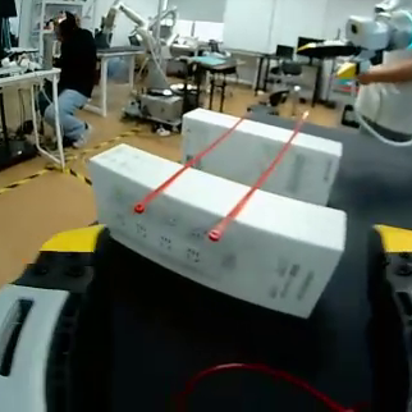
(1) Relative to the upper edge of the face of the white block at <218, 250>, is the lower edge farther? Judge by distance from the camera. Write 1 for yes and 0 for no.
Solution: 1
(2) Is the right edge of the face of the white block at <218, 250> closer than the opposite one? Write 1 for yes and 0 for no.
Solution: 1
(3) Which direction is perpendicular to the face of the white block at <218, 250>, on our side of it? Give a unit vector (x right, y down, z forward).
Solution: (-0.45, 0.50, -0.74)
